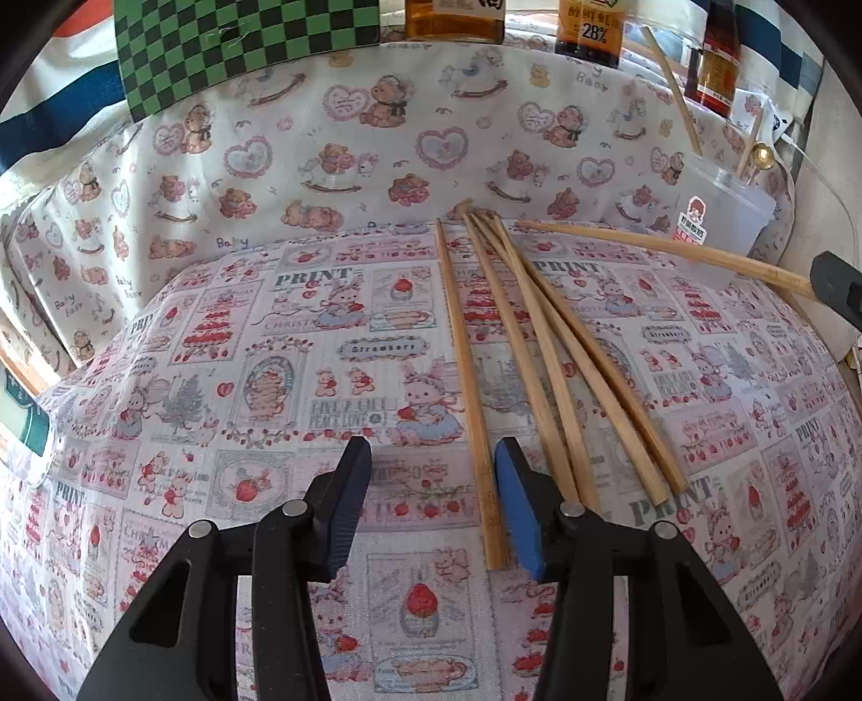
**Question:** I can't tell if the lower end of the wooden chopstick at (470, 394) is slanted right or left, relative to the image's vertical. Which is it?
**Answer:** right

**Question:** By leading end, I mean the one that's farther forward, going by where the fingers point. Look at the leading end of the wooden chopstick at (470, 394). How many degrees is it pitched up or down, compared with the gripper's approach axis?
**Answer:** 35° up

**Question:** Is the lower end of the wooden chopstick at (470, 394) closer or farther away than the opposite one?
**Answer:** closer

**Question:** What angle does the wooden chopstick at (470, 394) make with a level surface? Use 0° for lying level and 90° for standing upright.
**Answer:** 1°

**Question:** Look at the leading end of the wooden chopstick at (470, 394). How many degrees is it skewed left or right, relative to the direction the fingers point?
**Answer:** 5° left

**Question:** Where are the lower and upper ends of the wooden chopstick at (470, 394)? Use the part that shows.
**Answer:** (498, 569) and (435, 220)

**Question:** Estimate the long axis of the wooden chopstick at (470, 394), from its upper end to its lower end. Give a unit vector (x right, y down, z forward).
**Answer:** (0.08, 0.75, -0.66)

